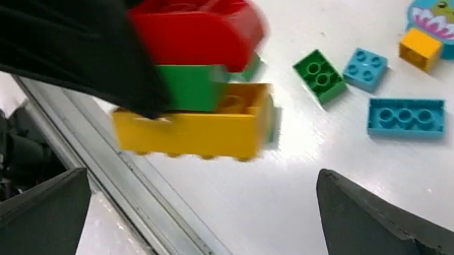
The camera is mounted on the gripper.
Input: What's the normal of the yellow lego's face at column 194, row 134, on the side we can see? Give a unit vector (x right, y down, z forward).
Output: [-0.22, 0.52, -0.82]
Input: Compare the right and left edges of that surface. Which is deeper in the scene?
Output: left
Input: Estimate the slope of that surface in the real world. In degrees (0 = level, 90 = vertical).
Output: 49°
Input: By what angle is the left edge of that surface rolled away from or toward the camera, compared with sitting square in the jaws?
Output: away by 14°
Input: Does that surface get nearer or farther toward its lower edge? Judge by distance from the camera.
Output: farther
